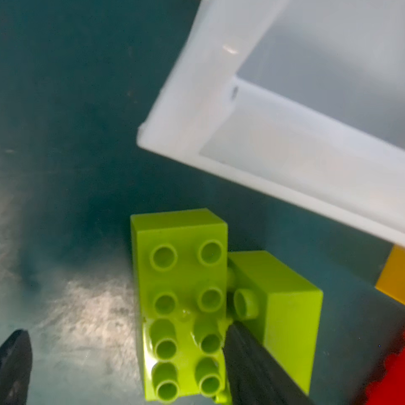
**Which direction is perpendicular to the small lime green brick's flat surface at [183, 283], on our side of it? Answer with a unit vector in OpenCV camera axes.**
(0.34, 0.20, -0.92)

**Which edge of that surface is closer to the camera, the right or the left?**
Left

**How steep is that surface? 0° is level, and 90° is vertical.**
4°

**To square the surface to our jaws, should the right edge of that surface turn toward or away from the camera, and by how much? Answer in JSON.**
{"turn": "toward", "degrees": 3}

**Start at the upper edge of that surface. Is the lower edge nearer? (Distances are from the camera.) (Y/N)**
N

